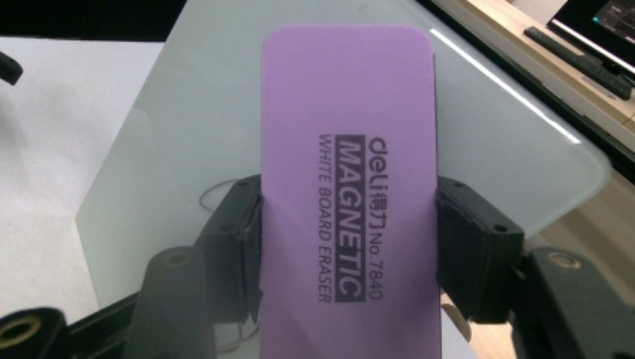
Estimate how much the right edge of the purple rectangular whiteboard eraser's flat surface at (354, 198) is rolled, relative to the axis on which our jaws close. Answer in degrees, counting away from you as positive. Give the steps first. Normal (right, down, forward): x=-0.04, y=-0.03, z=-1.00
Line between the fingertips: x=1.00, y=0.01, z=0.01
Result: -3
